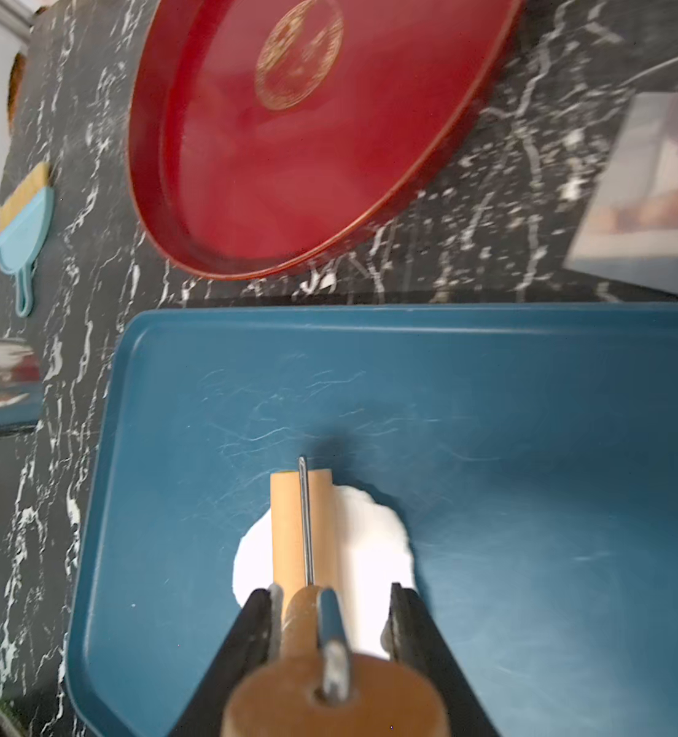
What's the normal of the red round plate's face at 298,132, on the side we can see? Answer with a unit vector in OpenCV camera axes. (-0.51, -0.15, -0.85)
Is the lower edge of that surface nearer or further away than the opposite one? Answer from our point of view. Nearer
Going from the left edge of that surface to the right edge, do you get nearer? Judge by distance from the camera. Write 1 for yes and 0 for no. 1
